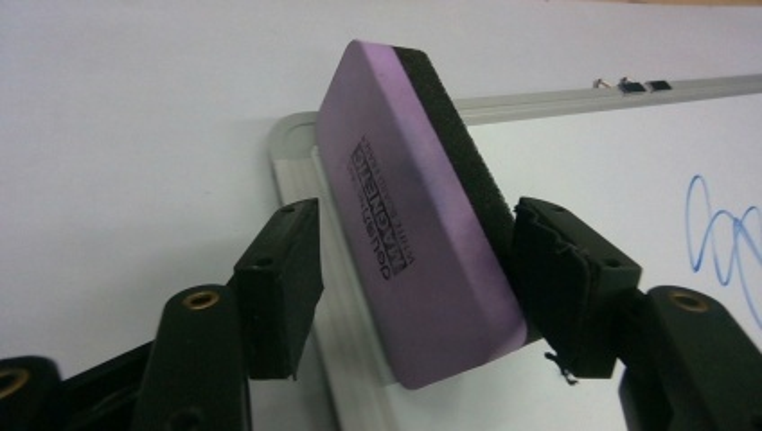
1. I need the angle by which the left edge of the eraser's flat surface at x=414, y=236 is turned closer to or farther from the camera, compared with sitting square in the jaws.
farther from the camera by 52 deg
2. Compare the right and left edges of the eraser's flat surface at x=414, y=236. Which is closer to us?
the right edge
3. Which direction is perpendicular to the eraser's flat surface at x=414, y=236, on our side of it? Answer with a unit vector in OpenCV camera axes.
x=-0.79, y=0.03, z=-0.61
